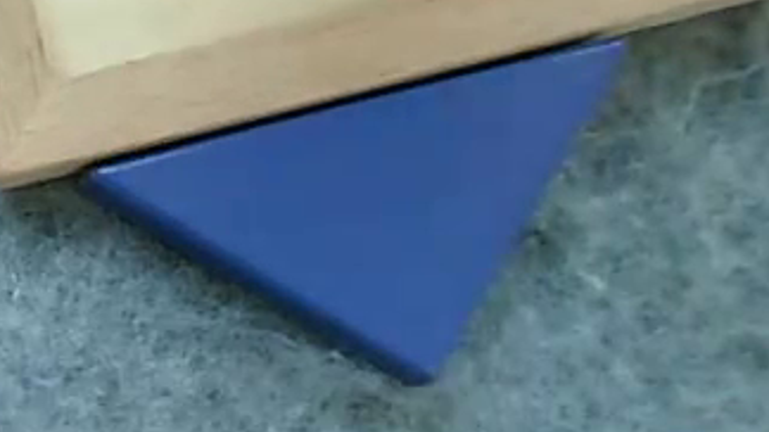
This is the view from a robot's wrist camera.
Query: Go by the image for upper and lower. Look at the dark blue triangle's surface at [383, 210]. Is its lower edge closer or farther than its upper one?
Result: Closer
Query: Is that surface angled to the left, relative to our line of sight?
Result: Nope
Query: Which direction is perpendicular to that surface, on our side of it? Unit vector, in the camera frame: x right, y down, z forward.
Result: (0.29, -0.16, -0.94)
